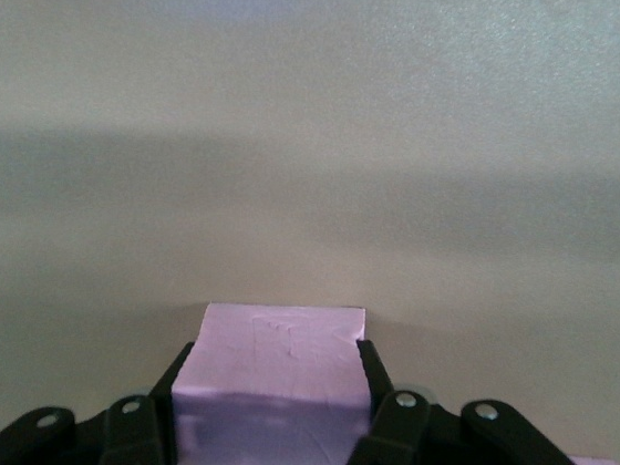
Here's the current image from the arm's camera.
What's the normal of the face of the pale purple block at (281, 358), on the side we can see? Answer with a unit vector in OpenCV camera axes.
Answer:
(0.03, -0.96, -0.27)
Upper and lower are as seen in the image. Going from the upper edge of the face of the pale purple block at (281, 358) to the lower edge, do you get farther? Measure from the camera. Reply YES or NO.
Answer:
NO
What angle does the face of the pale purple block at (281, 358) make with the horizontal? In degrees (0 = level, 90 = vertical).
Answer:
88 degrees
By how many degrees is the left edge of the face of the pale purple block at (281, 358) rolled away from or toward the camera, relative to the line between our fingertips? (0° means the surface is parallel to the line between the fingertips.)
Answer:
Toward the camera by 3 degrees
